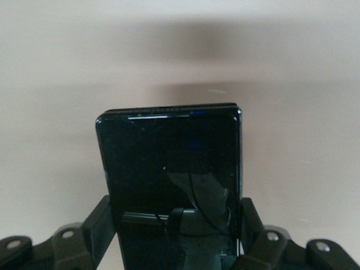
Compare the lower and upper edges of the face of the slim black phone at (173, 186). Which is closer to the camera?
the upper edge
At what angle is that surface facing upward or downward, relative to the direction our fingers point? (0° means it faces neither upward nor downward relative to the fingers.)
9° downward
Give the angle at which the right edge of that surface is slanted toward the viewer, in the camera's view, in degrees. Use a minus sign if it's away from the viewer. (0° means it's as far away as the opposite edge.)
7
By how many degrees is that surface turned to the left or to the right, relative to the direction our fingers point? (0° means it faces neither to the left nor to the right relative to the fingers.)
2° to the left
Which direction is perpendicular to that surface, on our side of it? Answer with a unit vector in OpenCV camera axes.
(-0.09, 0.35, -0.93)
